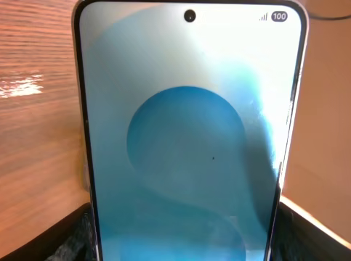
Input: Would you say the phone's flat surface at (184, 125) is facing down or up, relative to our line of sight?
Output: down
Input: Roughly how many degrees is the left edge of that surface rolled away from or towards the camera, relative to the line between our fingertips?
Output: away by 2°
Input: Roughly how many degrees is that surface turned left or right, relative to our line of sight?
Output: left by 2°
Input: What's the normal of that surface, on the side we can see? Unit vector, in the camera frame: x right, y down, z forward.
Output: x=-0.07, y=0.30, z=-0.95
